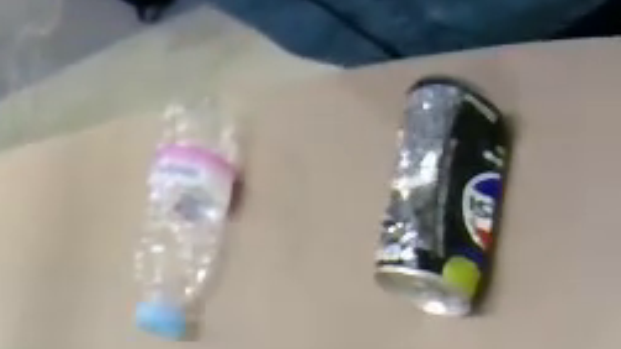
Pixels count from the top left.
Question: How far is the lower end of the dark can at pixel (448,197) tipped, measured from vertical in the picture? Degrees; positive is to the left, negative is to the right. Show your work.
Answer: Ends: lower (423,310); upper (467,84)
Result: 11

